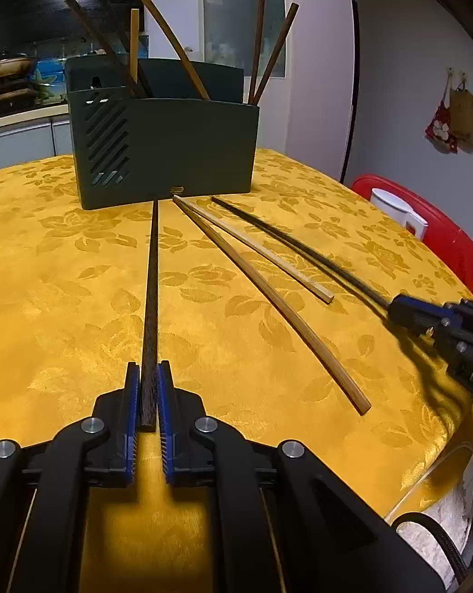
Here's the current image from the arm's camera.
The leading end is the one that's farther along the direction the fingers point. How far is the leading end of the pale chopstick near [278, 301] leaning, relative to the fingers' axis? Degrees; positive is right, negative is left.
-19
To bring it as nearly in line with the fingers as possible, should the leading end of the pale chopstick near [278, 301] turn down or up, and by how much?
Turn it down by 26 degrees
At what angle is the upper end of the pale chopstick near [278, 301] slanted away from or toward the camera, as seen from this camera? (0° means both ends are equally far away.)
Away from the camera by 40 degrees
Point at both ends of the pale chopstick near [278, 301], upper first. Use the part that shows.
[174, 200] and [366, 412]
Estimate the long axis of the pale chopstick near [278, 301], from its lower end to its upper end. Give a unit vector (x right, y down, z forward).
x=-0.52, y=-0.62, z=0.59
